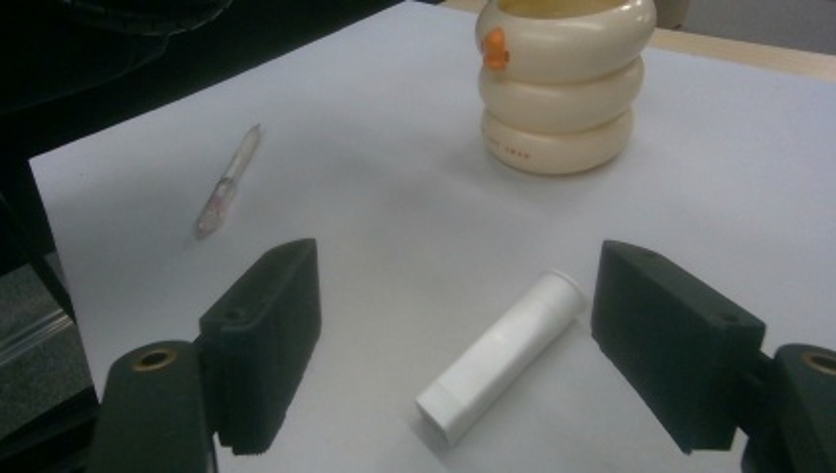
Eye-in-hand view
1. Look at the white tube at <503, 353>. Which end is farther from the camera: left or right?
the right end
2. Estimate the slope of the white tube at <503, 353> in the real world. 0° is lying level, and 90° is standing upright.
3 degrees
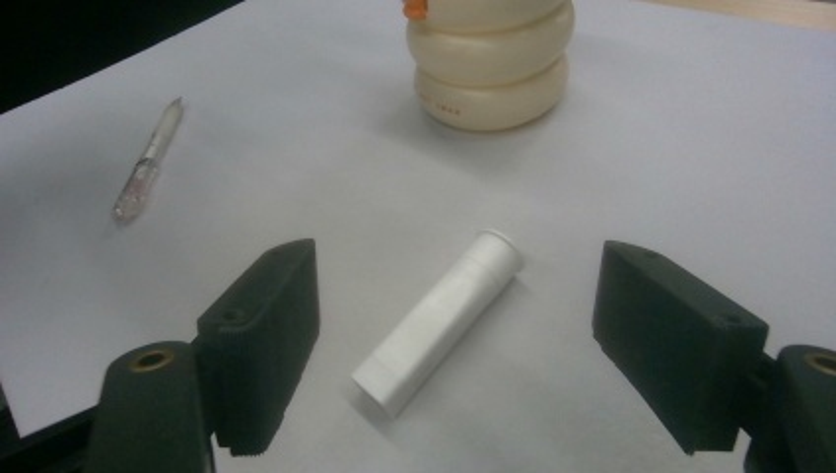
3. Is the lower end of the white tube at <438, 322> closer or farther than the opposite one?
closer
